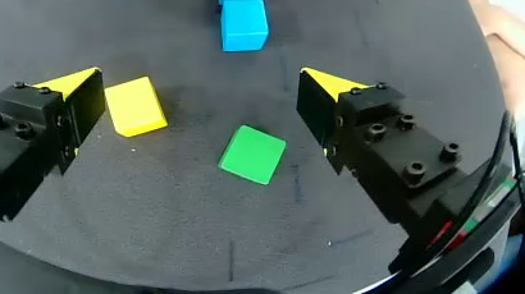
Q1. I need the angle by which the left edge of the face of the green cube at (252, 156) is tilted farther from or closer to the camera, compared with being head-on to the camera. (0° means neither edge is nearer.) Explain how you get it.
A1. Normal (right, down, forward): (0.21, -0.07, -0.97)
Result: 10° closer to the camera

